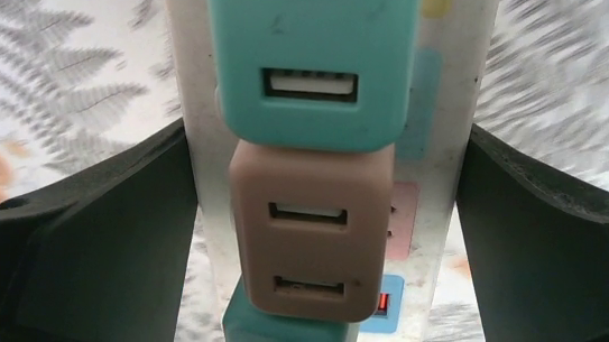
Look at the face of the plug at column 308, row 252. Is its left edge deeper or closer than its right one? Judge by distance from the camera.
Deeper
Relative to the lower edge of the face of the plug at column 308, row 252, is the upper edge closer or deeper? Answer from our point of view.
Closer
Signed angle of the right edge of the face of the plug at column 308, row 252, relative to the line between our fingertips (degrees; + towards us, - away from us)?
5
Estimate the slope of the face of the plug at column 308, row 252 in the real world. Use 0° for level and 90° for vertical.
13°
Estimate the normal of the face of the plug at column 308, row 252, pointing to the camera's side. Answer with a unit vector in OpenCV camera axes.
[-0.15, 0.61, -0.78]
